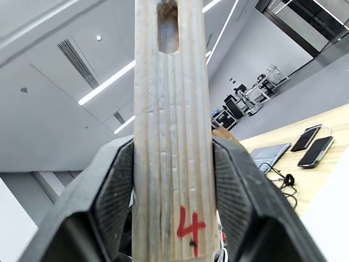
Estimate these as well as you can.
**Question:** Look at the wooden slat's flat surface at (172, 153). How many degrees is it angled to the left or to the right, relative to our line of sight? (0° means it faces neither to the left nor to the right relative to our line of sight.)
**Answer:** to the left by 2°

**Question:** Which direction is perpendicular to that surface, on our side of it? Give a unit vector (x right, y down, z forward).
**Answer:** x=-0.02, y=-0.17, z=-0.99

